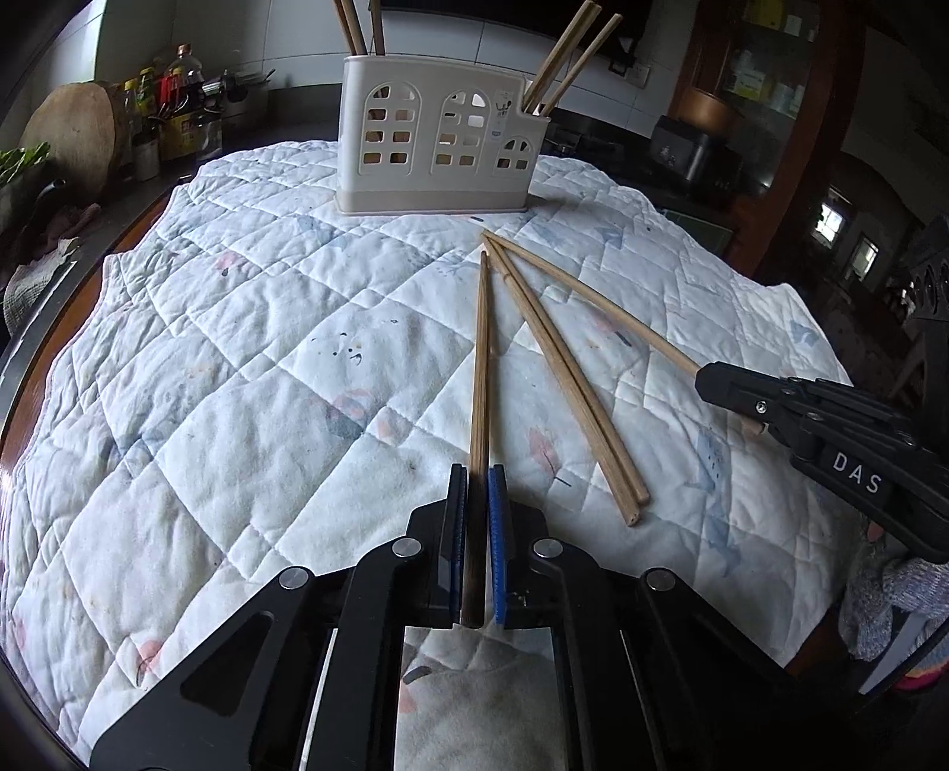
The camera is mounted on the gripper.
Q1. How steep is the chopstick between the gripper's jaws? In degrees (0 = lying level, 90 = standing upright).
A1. 1°

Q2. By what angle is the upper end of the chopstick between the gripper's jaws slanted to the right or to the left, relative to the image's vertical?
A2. To the right by 2°

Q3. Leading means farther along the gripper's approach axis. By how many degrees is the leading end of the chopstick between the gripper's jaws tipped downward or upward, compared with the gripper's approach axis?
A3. Upward by 31°

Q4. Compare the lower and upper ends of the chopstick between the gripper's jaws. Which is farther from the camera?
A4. The upper end

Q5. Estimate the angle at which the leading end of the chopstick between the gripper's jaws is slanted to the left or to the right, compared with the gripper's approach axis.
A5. To the right by 2°

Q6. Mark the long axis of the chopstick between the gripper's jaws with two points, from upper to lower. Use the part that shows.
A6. (485, 251) and (472, 628)

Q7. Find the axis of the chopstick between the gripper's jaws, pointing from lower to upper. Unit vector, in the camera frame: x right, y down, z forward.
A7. (0.04, -0.73, 0.68)

